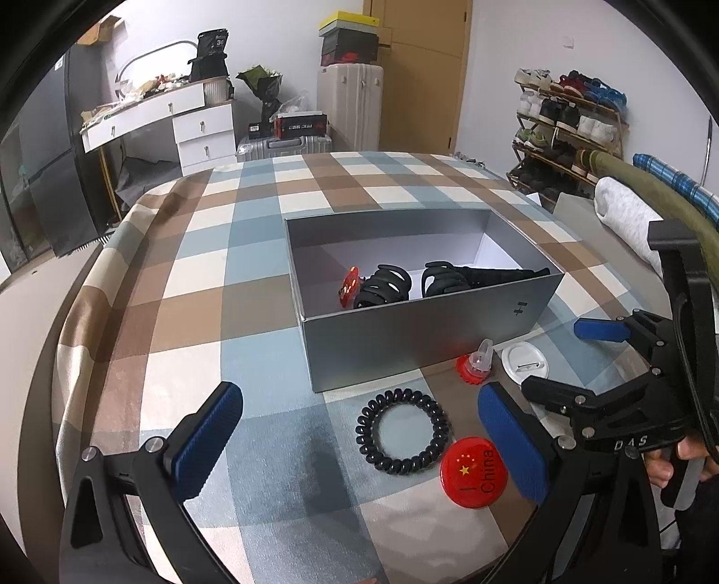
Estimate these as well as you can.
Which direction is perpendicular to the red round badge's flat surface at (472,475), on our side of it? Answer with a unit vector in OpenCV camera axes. [-0.01, -0.75, -0.66]
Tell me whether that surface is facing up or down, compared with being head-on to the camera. Up.
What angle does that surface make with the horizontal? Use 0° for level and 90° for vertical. 4 degrees.
